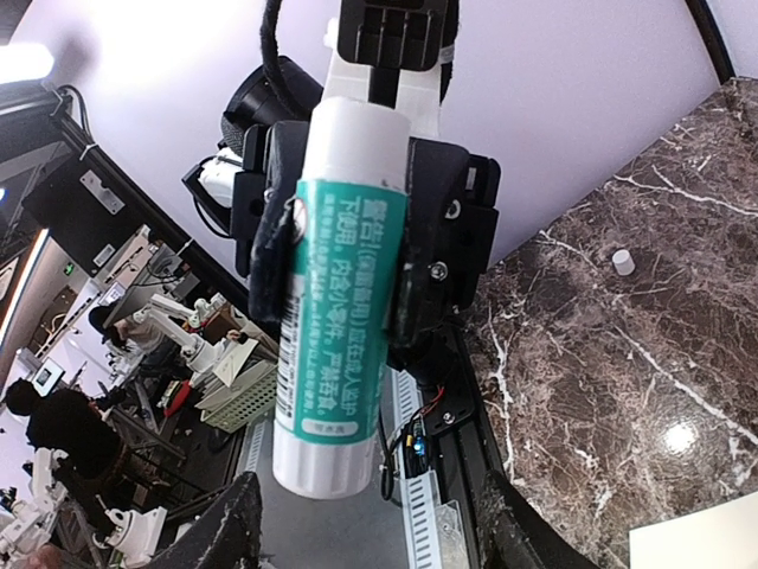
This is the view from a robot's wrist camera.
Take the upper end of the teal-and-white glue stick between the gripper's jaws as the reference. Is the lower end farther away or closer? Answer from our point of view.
Farther away.
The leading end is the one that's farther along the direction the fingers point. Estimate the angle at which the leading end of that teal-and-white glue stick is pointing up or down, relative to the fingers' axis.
72 deg up.
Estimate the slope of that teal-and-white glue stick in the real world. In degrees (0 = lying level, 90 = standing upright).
38 deg.
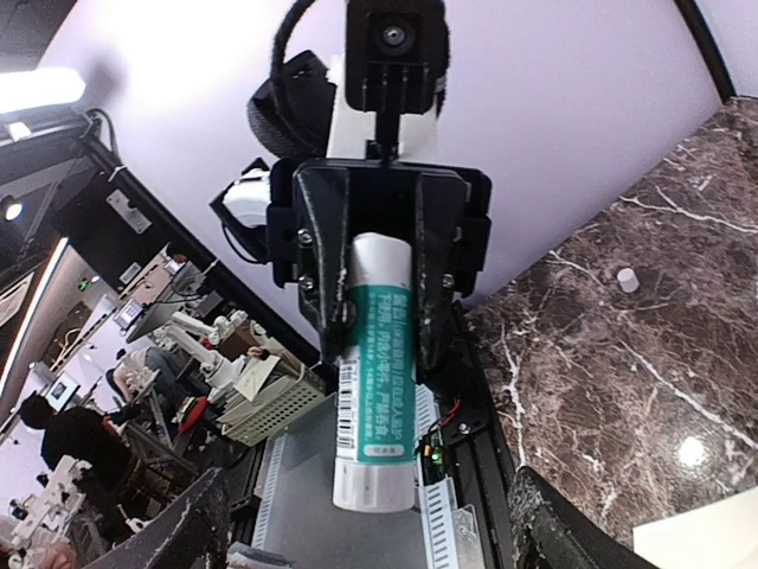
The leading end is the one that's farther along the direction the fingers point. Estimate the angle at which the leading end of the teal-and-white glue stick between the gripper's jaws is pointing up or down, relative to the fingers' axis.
47 deg up.
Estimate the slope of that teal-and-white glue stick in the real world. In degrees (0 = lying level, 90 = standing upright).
31 deg.
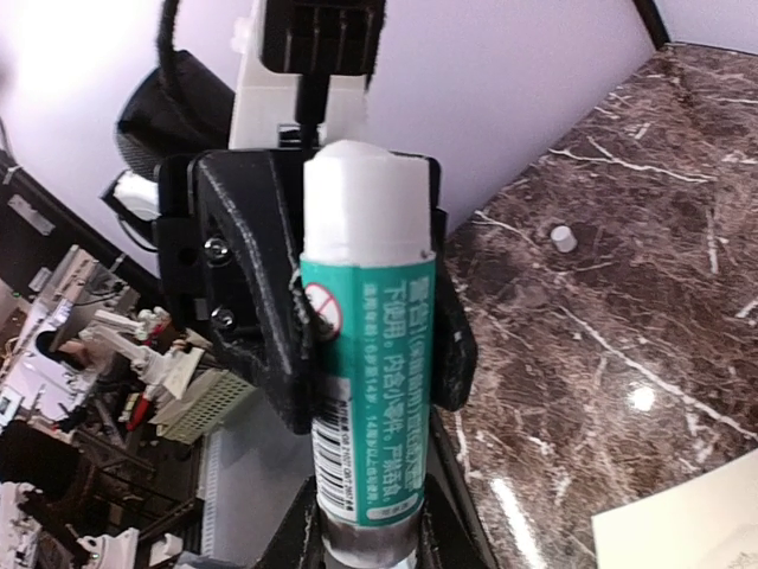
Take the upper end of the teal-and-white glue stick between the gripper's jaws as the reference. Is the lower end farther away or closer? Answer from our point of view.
Farther away.
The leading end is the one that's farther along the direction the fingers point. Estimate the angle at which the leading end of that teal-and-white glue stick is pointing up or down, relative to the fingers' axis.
74 deg up.
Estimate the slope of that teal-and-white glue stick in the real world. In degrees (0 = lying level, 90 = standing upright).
42 deg.
